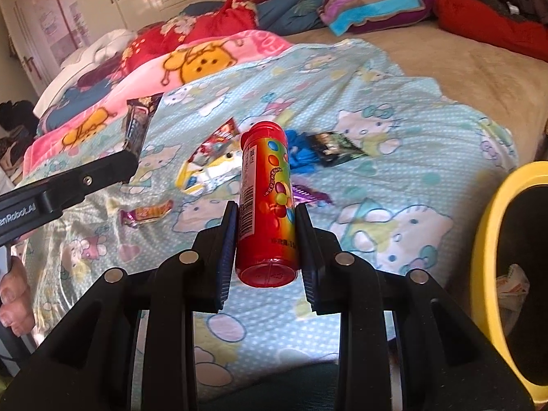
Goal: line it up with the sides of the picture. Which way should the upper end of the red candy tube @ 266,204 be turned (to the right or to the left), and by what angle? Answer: turn it right by 2°
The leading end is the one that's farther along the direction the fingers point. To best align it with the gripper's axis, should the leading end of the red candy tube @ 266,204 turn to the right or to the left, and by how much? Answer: turn it right by 2°
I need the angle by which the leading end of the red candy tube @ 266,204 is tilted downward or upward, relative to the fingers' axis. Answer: up by 27°
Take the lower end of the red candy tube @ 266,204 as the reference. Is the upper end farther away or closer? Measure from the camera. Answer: farther away
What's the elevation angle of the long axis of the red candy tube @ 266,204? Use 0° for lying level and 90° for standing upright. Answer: 3°
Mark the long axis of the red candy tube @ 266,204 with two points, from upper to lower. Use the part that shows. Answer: 263,121 and 269,287
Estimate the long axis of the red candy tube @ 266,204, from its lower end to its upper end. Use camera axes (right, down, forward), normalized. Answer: x=-0.05, y=-0.82, z=0.57
